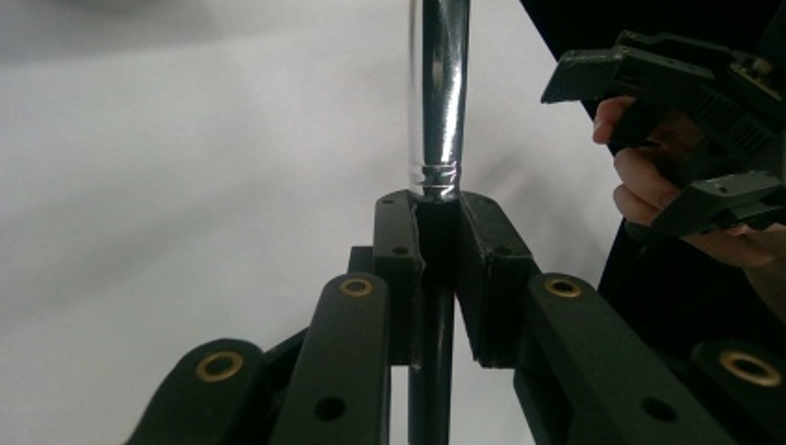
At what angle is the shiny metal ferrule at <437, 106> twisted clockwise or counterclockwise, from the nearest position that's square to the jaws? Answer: CW by 1°.
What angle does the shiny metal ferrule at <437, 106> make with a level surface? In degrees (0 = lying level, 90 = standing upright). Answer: 27°.
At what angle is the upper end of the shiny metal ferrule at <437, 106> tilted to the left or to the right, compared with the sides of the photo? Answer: Right by 2°.
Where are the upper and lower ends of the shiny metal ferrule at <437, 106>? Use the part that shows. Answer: <441, 0> and <433, 201>
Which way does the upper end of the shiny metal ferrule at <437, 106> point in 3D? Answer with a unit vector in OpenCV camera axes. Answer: [0.02, -0.98, -0.18]
